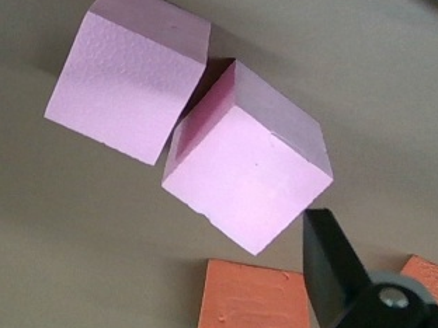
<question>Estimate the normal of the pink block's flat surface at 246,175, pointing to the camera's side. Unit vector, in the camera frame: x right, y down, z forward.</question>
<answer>(-0.06, 0.51, -0.86)</answer>
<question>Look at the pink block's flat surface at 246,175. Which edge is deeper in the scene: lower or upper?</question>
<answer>the lower edge</answer>
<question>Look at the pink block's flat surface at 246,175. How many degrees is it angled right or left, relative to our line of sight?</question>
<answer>1° left</answer>
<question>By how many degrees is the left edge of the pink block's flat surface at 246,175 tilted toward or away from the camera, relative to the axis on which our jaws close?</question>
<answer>8° away from the camera</answer>
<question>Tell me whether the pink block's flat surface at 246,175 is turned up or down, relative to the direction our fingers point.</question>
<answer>down</answer>
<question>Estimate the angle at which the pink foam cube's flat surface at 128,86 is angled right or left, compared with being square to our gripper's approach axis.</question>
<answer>7° left</answer>
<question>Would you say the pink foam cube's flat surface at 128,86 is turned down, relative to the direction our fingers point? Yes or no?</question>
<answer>yes</answer>
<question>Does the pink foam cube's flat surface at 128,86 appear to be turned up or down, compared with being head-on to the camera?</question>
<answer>down</answer>
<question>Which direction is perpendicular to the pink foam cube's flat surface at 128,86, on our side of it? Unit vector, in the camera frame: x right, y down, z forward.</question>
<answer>(-0.04, 0.51, -0.86)</answer>
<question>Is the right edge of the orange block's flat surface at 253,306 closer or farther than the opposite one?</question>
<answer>farther</answer>
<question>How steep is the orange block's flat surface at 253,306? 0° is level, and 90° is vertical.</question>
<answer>90°</answer>
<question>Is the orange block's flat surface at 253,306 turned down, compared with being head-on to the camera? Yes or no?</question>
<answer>no</answer>
